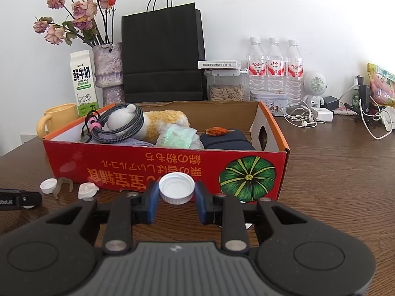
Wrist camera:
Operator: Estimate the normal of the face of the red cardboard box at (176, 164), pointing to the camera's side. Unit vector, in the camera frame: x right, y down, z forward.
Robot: x=-0.17, y=0.46, z=-0.87
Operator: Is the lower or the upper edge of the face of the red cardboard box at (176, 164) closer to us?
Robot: upper
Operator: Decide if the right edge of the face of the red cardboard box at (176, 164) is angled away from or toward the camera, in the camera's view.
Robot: toward
